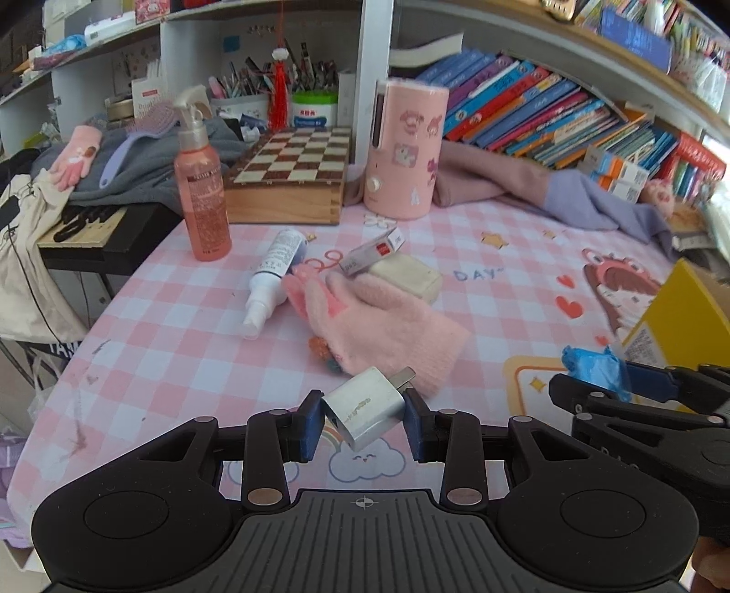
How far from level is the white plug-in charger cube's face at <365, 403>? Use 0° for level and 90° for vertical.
7 degrees.
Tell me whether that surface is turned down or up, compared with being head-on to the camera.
Up.
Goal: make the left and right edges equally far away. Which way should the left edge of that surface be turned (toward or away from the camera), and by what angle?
Turn it 2 degrees toward the camera.
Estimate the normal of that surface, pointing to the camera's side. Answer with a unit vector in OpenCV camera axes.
(-0.04, -0.72, -0.69)
